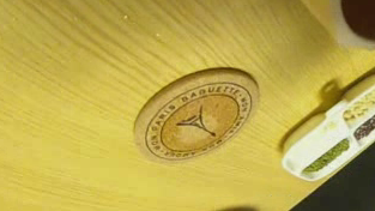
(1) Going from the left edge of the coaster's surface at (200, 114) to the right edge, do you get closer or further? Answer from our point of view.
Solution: further
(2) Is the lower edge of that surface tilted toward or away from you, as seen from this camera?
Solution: away from me
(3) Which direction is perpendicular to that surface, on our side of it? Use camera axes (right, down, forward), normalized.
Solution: [0.44, 0.65, -0.63]
